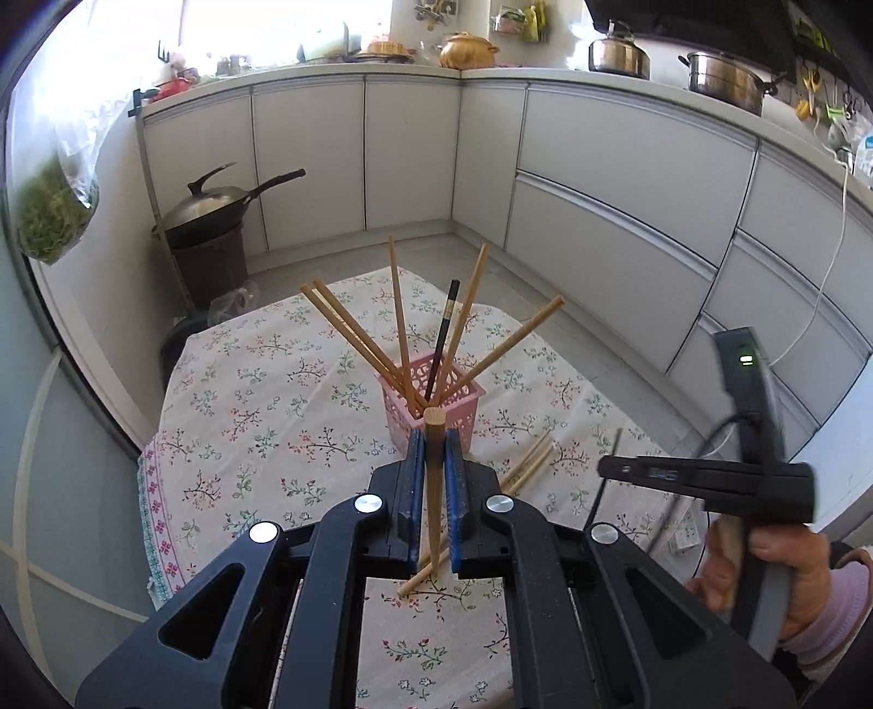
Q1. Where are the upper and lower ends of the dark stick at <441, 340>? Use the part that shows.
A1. <456, 279> and <426, 400>

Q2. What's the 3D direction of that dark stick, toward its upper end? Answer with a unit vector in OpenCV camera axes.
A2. x=0.24, y=-0.96, z=-0.12

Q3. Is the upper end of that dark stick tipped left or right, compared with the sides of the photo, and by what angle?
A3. 14° right

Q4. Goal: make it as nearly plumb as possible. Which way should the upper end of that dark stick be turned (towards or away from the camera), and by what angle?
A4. turn it 36° towards the camera

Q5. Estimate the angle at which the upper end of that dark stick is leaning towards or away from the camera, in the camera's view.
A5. 5° towards the camera

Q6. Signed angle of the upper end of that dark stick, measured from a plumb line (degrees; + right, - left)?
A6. 11

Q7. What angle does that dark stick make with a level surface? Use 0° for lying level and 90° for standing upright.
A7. 54°

